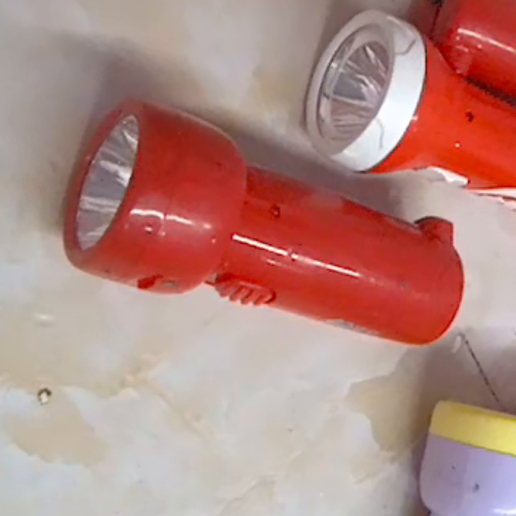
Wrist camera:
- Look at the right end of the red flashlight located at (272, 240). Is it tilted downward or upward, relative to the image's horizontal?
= Downward.
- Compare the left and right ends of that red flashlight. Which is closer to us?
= The left end.
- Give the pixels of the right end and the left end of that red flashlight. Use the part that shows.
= (461, 299) and (70, 178)
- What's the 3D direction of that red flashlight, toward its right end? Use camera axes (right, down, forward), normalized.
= [0.81, 0.23, 0.54]
